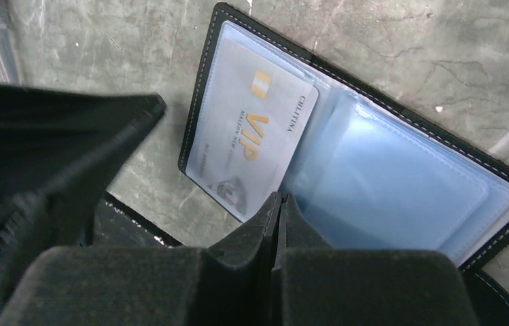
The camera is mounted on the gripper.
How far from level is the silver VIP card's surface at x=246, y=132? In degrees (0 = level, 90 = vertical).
3 degrees.
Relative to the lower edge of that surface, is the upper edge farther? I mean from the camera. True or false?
False.
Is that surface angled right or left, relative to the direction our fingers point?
Left.
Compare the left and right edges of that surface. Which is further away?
The left edge.
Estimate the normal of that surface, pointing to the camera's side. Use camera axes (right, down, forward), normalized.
[-0.62, 0.25, -0.75]
